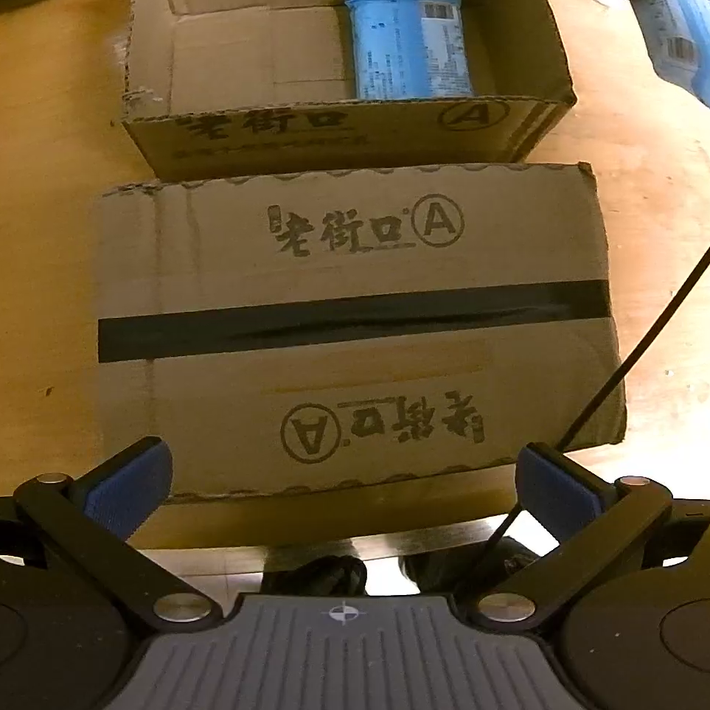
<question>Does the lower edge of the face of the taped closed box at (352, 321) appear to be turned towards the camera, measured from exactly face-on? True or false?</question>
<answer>True</answer>
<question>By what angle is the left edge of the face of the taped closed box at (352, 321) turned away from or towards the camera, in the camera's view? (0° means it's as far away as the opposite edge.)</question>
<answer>6 degrees towards</answer>
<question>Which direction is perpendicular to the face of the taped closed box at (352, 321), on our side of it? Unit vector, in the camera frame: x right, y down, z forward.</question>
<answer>x=0.11, y=-0.08, z=-0.99</answer>
